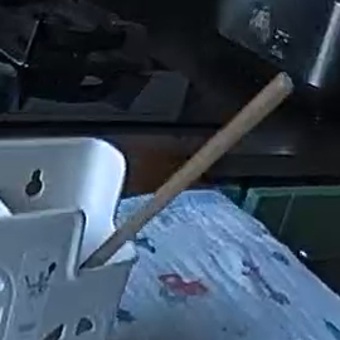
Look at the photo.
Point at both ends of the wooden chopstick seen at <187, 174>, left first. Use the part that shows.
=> <83, 271> and <290, 78>
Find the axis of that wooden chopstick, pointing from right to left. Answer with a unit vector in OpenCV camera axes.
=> [-0.67, 0.63, 0.38]
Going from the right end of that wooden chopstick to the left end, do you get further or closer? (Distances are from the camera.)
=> Further.
